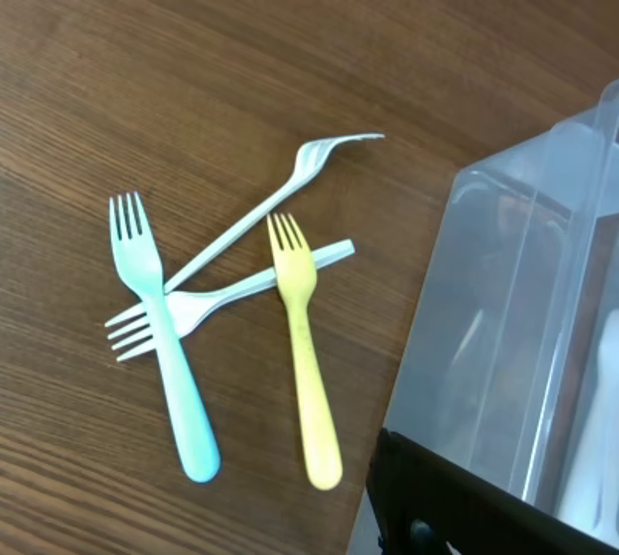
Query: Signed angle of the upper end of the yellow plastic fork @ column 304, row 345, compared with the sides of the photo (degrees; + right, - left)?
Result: -9
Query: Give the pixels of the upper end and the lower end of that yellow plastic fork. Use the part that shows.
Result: column 283, row 212 and column 327, row 489
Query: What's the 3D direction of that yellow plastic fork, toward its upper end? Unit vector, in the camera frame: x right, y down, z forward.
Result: [-0.15, -0.99, 0.03]
